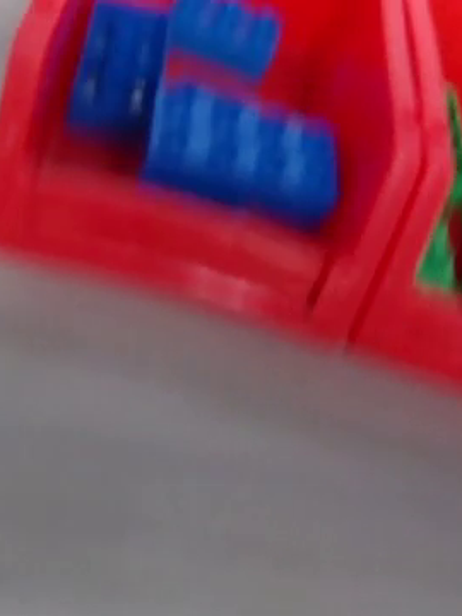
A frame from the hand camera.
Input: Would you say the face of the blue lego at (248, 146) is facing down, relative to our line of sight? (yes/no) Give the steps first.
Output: Normal (right, down, forward): (0.33, -0.34, -0.88)
Result: no
